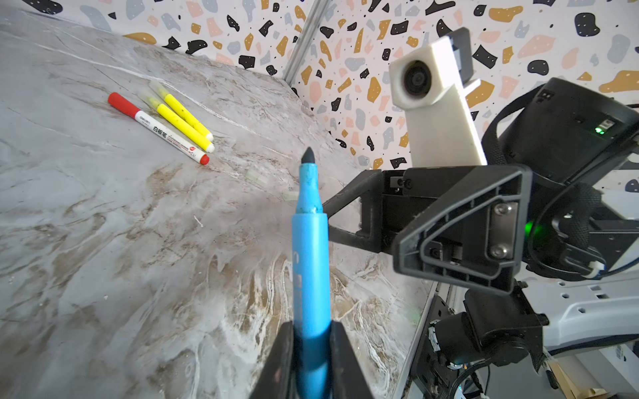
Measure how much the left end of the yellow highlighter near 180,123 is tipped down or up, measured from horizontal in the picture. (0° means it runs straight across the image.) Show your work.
Ends: left 139,90; right 213,151
Result: 40 degrees up.
